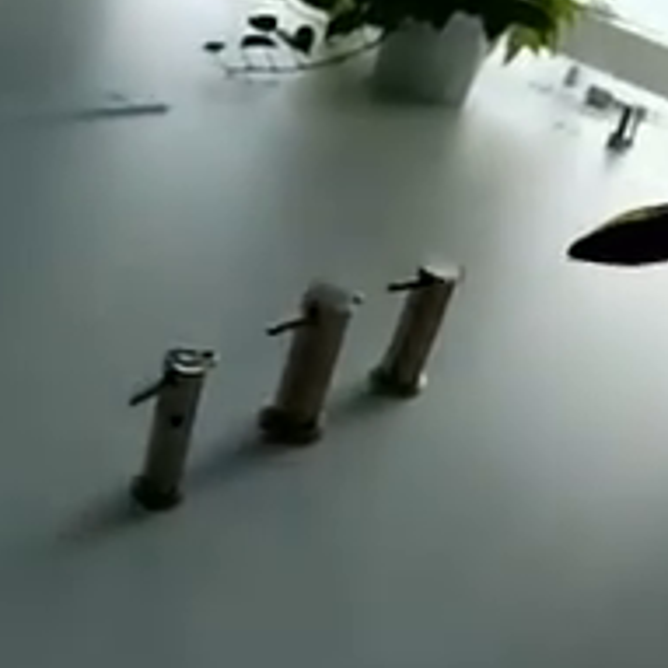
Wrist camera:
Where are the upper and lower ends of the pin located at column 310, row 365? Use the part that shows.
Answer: column 332, row 286 and column 287, row 443
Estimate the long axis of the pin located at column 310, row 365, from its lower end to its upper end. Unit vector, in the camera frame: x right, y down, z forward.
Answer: (0.24, -0.82, -0.52)
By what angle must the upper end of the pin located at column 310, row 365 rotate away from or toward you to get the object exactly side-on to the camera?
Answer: turn it away from me by 35 degrees
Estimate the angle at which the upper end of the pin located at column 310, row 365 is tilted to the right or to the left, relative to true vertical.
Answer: left by 1 degree
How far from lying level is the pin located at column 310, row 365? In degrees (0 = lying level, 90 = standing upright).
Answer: 88 degrees
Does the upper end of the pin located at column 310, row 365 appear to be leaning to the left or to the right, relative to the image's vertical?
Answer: right
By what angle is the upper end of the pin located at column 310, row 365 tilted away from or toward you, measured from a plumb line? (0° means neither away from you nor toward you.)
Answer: toward by 1 degree
